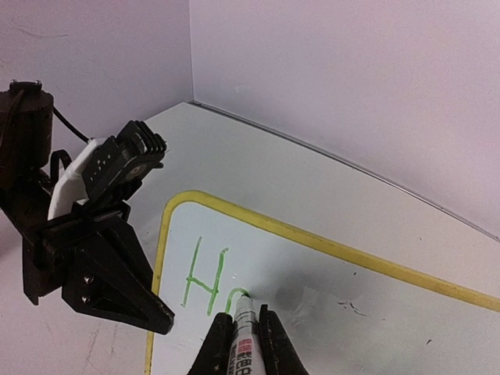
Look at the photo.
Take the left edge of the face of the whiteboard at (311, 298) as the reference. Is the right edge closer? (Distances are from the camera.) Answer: Yes
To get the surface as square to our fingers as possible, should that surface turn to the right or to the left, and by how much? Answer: Turn it right by 23 deg
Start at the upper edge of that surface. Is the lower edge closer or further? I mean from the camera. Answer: Further
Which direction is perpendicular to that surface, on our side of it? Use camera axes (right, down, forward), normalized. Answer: [-0.35, 0.13, -0.93]
